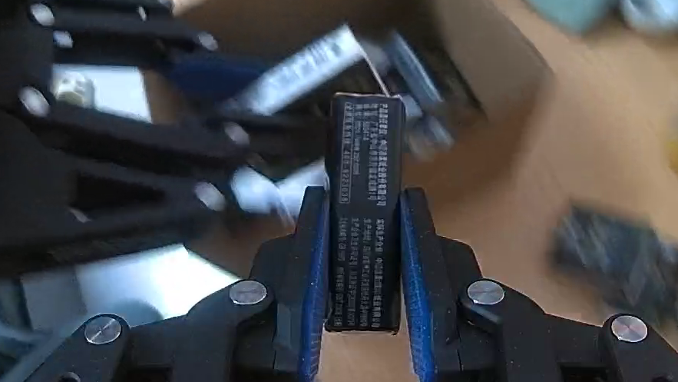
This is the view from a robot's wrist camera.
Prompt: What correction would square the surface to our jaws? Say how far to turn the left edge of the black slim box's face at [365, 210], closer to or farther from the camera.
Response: 0°

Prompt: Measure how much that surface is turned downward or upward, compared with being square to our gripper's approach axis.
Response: 29° up

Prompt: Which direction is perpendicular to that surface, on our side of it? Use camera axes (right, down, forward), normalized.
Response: x=-0.03, y=-0.01, z=-1.00

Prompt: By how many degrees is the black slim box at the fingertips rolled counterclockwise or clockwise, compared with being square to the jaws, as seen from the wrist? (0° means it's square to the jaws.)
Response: 1° CW

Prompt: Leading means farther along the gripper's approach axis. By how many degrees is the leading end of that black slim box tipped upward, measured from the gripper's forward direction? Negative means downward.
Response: 61

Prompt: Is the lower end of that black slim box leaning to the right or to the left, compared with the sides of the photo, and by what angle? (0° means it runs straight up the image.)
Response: 1° left

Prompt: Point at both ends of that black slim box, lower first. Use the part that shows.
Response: [361, 333] and [367, 94]

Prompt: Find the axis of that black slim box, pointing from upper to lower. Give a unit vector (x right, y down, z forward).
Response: x=-0.03, y=1.00, z=-0.01

